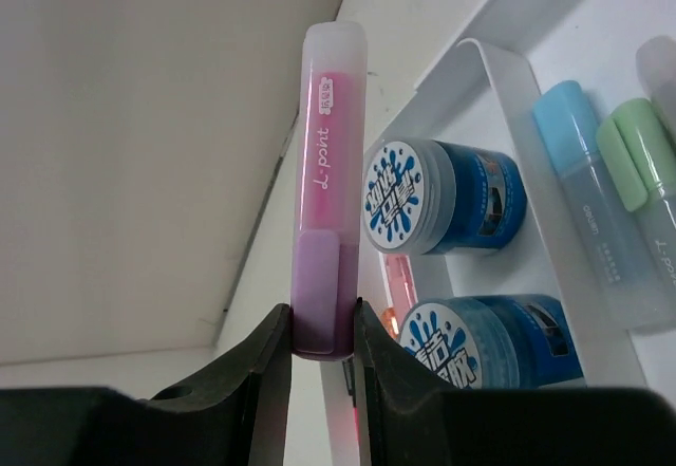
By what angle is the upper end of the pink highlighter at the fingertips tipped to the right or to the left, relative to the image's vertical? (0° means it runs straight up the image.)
To the right by 3 deg.
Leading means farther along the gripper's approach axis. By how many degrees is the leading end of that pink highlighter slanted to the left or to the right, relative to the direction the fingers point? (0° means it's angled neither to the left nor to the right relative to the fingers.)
To the right by 4 deg.
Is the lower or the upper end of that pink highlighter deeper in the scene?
The upper end.
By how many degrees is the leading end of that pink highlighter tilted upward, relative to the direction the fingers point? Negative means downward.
34
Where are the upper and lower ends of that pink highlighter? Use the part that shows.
(337, 21) and (319, 359)
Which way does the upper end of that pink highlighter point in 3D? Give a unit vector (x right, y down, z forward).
x=0.05, y=-0.99, z=0.16
